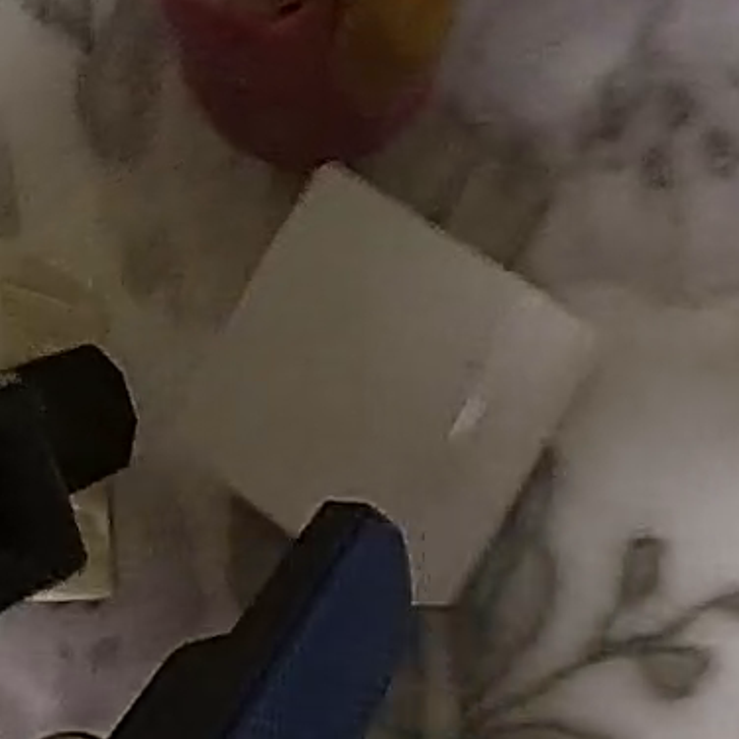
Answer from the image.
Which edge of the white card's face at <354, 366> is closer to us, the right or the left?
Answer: The right edge
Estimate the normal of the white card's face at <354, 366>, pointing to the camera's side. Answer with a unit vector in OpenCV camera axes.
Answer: [-0.42, -0.14, -0.90]
